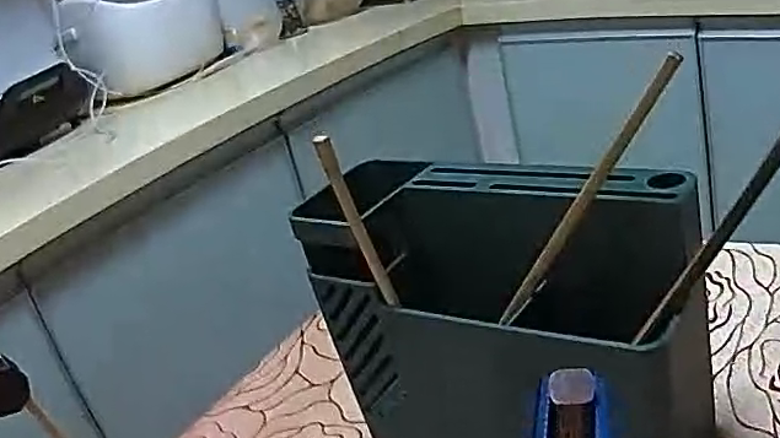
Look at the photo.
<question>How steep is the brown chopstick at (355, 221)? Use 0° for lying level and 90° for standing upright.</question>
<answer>81 deg</answer>
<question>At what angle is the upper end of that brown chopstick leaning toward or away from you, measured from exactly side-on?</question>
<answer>27 deg toward me</answer>
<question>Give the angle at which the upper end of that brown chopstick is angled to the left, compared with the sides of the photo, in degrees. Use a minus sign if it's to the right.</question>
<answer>24</answer>
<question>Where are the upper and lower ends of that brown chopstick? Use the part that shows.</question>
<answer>(317, 134) and (395, 307)</answer>
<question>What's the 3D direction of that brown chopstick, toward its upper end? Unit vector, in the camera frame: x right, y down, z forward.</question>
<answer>[-0.35, -0.81, -0.47]</answer>
